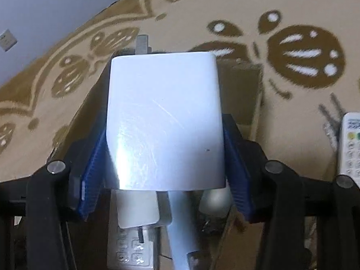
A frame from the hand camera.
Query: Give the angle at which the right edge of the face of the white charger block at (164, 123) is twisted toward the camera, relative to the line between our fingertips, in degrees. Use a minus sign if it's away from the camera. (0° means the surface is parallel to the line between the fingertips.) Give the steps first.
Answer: Normal (right, down, forward): [0.03, -0.14, -0.99]
Line between the fingertips: [1.00, -0.01, 0.06]
Result: 2
